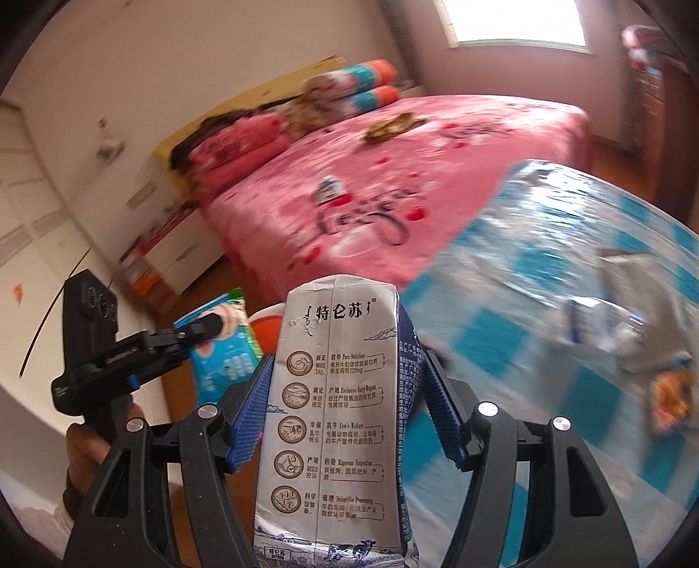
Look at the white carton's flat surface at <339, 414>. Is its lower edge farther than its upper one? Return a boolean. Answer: False
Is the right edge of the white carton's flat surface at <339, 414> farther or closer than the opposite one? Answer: Closer
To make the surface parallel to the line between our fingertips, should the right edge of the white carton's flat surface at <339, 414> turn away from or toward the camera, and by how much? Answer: Turn it away from the camera by 12 degrees
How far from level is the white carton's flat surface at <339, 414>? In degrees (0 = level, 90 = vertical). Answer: 6 degrees
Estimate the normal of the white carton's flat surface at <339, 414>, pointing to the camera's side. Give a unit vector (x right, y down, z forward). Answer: (-0.21, -0.65, -0.73)
